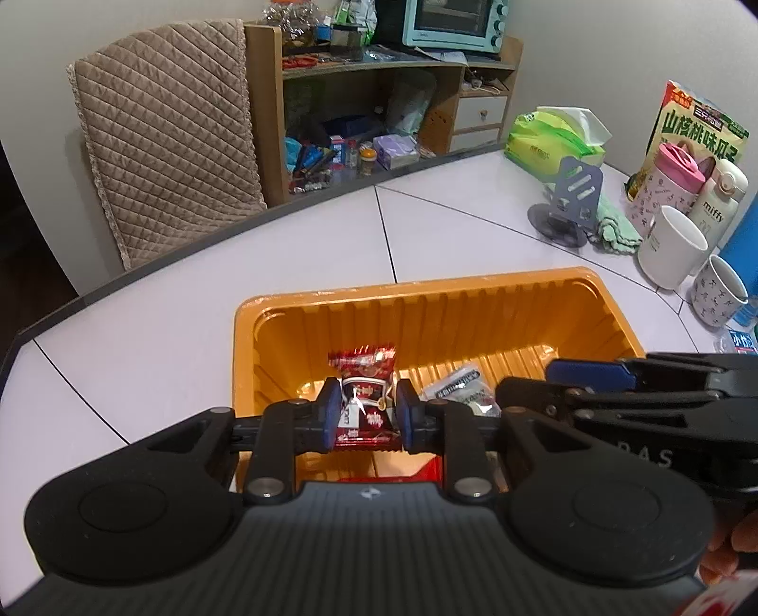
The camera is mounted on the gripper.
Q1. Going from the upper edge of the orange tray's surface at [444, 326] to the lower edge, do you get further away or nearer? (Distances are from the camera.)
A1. Further away

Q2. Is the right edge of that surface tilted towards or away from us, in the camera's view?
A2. Away

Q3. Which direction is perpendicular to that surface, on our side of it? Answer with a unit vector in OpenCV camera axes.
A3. [0.22, 0.60, -0.77]

